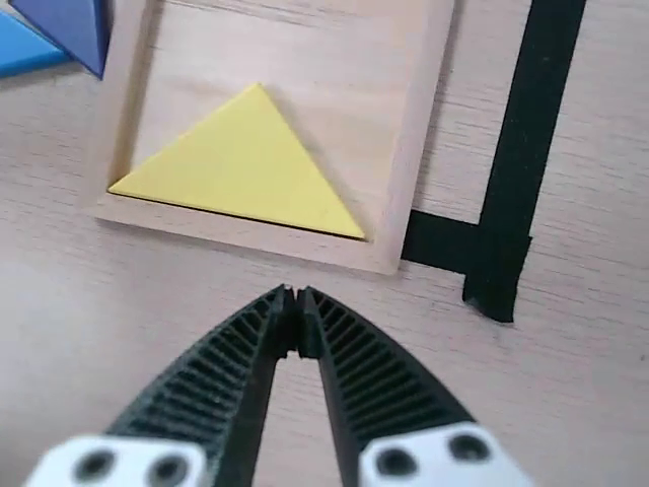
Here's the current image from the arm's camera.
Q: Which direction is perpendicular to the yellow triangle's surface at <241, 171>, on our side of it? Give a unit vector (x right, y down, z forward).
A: x=-0.06, y=0.06, z=-1.00
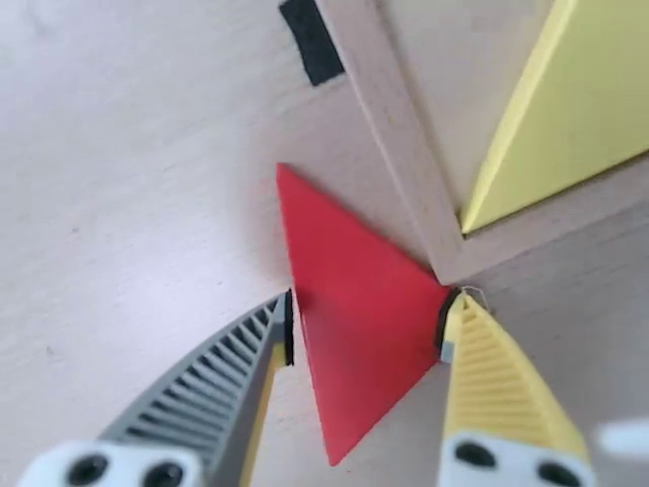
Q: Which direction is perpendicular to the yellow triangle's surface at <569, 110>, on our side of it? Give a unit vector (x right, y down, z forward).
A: x=0.01, y=0.42, z=-0.91
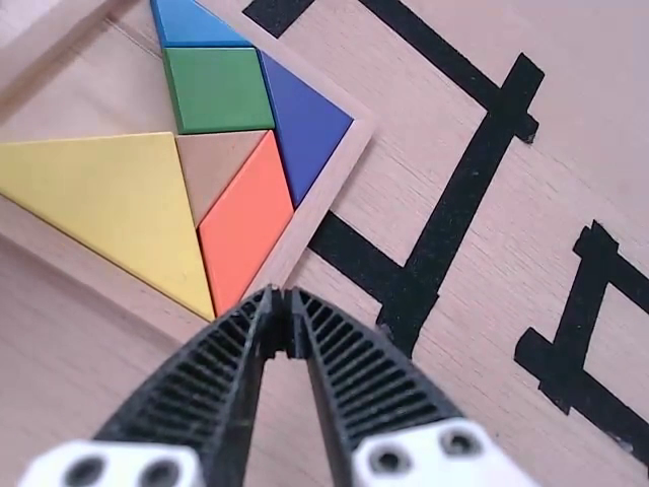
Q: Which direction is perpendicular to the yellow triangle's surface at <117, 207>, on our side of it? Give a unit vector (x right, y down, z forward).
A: x=0.35, y=-0.27, z=-0.90
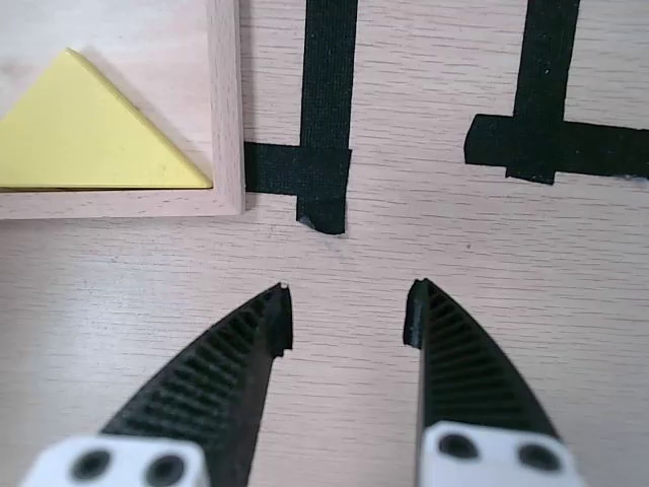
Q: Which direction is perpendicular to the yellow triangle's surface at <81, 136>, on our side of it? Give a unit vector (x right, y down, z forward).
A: x=0.01, y=0.18, z=-0.98
